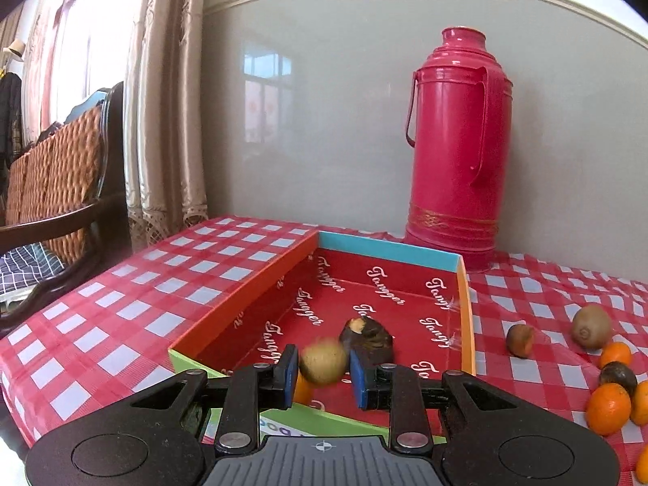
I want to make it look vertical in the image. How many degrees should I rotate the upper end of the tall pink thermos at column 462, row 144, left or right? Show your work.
Ends: upper column 461, row 26; lower column 448, row 264
Result: Turn it left by 3°
